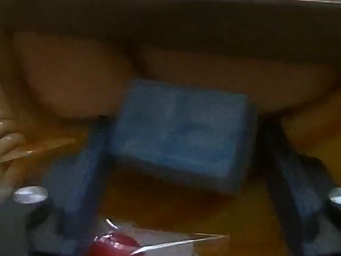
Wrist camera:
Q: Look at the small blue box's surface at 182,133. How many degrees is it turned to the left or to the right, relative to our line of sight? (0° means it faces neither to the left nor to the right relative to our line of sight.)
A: left by 11 deg
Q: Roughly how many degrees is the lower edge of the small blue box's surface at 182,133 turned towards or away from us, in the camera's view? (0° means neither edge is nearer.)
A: towards by 21 deg
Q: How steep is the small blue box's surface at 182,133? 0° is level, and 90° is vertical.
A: 3 deg
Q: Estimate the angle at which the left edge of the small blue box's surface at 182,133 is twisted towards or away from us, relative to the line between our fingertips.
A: away by 10 deg
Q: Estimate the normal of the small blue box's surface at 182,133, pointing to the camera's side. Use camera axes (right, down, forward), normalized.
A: (-0.21, -0.37, -0.90)
